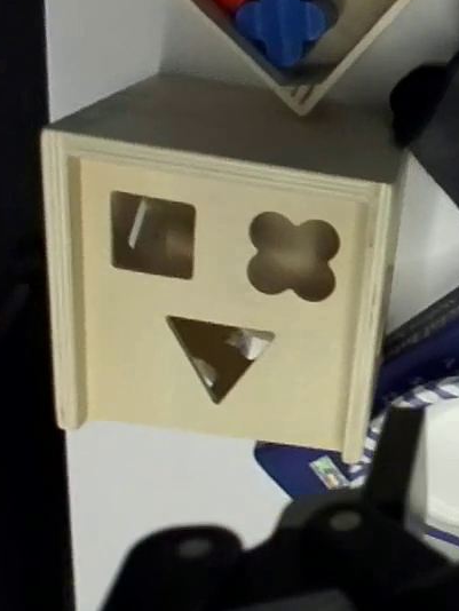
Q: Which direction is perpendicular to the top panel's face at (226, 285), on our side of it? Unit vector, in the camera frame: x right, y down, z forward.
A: x=-0.27, y=0.39, z=-0.88
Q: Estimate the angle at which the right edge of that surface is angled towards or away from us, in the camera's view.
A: 17 degrees towards.
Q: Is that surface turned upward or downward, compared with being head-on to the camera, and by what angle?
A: 22 degrees down.
